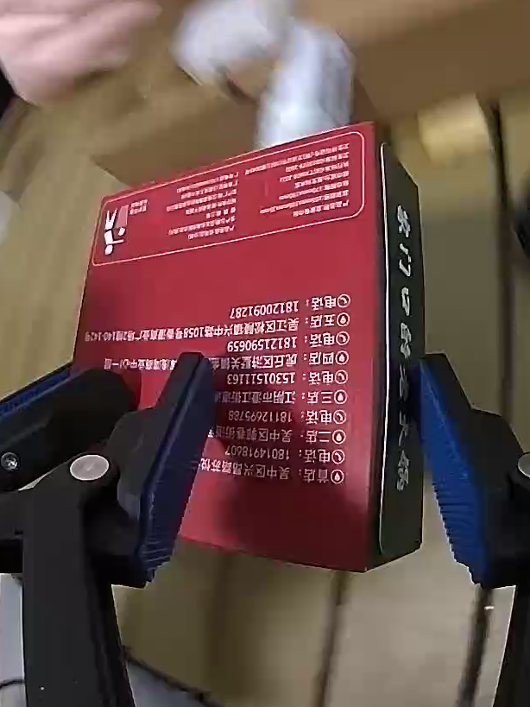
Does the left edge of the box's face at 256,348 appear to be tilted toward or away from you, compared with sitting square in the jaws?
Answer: Away.
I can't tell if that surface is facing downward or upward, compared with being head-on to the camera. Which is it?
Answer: Up.
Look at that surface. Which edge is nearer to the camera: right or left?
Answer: Right.
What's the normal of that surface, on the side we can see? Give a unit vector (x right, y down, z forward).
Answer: x=-0.56, y=-0.27, z=-0.78
